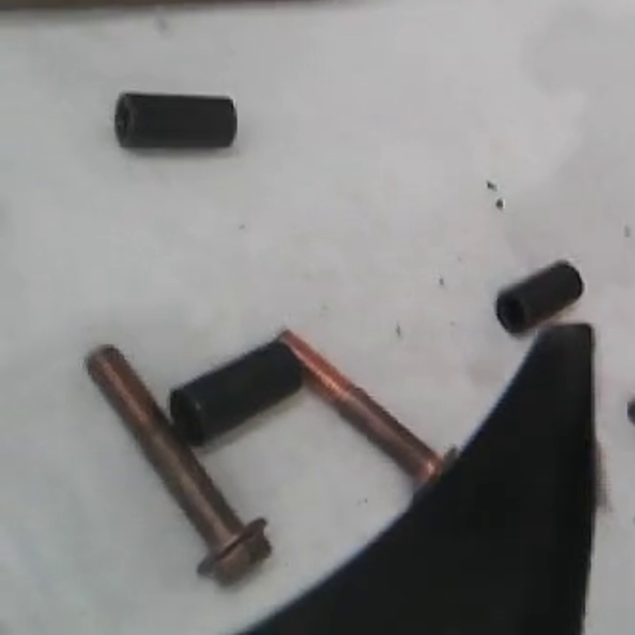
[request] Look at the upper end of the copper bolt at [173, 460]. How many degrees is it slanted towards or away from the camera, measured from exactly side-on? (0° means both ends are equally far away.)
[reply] 12° away from the camera
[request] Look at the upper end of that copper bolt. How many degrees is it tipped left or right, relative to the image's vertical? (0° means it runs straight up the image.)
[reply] 35° left
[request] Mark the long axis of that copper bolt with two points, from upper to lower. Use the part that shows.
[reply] [96, 349] and [250, 571]
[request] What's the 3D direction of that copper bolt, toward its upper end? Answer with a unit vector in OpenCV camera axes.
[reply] (-0.58, -0.78, 0.24)
